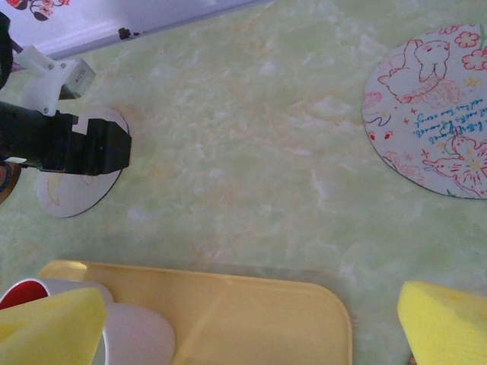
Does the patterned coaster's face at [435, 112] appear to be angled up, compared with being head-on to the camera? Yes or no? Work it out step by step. Normal (right, down, forward): x=-0.36, y=-0.35, z=-0.87
Result: yes
